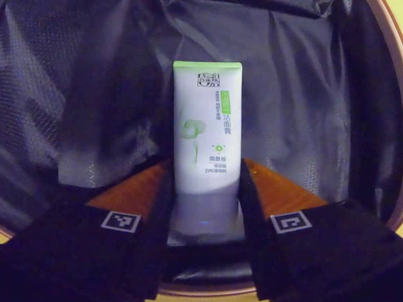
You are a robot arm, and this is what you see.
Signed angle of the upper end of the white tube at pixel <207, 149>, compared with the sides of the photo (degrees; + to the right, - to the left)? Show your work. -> Ends: upper <210, 61>; lower <203, 235>
Result: 2
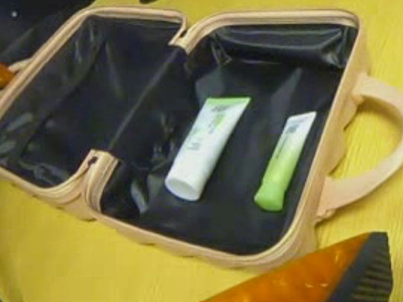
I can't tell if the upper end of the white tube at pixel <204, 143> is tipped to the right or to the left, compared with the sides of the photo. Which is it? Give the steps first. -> Ends: upper <235, 90>; lower <177, 196>
Result: Right
